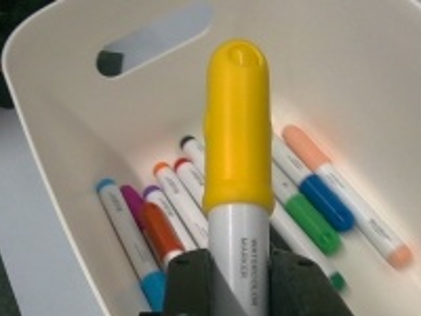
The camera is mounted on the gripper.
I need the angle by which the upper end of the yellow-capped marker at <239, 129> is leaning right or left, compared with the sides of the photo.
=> left by 3°
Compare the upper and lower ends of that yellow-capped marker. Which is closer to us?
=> the lower end
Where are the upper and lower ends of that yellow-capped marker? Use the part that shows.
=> <235, 39> and <243, 212>
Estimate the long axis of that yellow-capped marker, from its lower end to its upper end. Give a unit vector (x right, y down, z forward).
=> [-0.03, -0.91, 0.42]
